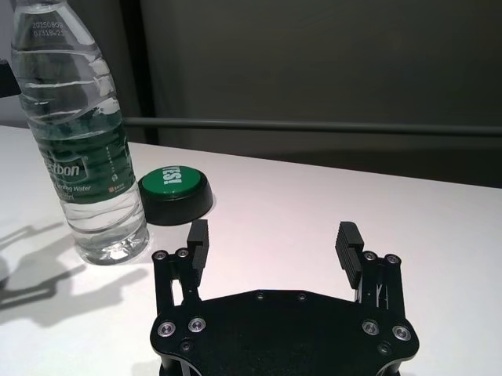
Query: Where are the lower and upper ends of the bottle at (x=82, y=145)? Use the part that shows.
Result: (x=122, y=261) and (x=32, y=0)
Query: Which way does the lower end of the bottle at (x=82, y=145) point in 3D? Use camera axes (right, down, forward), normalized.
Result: x=0.05, y=0.87, z=0.49
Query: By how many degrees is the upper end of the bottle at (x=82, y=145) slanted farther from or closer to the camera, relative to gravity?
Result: Farther by 2°
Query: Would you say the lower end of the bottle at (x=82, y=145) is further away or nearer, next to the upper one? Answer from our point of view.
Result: Further away
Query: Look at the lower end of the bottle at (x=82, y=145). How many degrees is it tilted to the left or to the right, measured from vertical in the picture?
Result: Right by 19°
